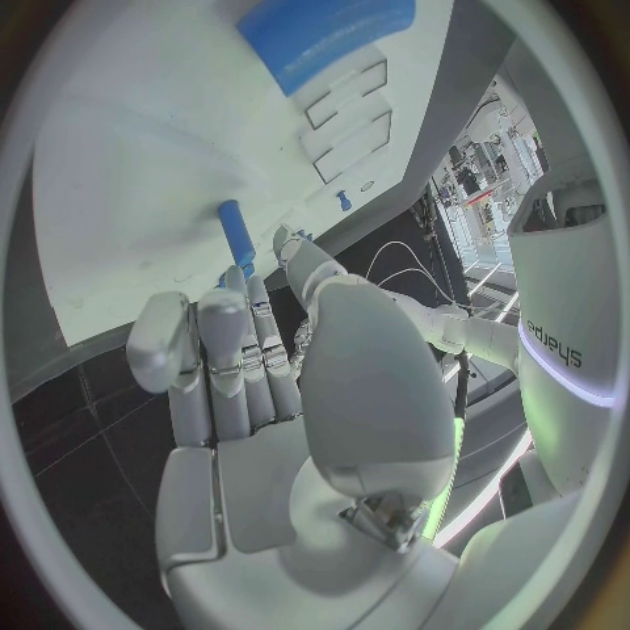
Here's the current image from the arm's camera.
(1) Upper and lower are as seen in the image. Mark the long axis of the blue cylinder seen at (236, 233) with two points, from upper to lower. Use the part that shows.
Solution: (225, 201) and (248, 264)
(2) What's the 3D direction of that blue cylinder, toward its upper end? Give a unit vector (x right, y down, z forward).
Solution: [-0.47, -0.88, -0.01]
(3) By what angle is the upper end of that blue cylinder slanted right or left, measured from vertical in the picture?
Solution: Left by 20°
